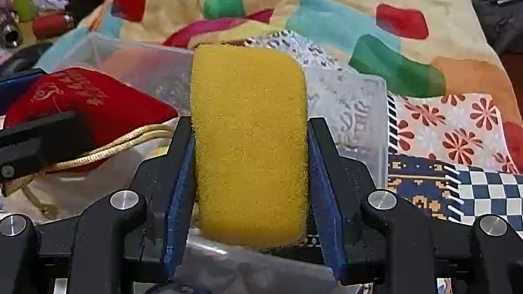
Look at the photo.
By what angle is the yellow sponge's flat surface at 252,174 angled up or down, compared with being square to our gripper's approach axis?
31° up
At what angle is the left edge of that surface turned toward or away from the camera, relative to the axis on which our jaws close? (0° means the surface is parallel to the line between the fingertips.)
2° toward
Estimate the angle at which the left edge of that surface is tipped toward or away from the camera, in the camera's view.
3° toward
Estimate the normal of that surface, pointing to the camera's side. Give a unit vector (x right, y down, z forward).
x=0.08, y=0.00, z=-1.00
